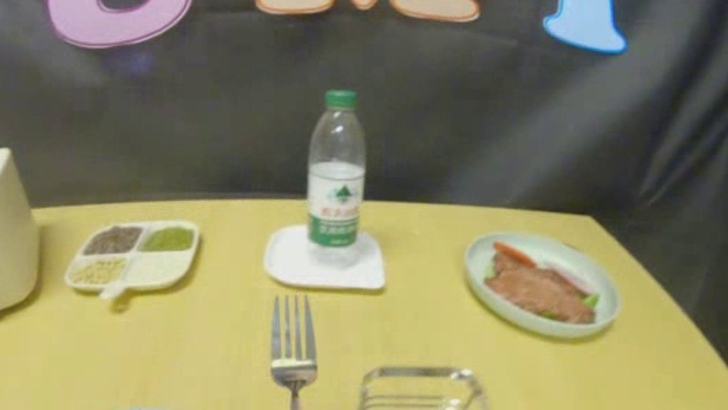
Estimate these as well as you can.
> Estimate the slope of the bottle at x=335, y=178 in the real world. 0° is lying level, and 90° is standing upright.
80°
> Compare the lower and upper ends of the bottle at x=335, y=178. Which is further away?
lower
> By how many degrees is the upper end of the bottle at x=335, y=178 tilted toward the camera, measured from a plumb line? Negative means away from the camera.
-10
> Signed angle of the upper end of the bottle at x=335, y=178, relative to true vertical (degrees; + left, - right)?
-1
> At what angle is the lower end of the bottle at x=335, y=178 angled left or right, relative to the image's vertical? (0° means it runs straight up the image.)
2° left
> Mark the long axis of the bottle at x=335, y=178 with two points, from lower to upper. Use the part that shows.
x=331, y=266 and x=338, y=90
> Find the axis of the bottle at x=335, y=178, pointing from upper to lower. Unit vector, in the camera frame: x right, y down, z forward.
(-0.06, 0.97, 0.25)
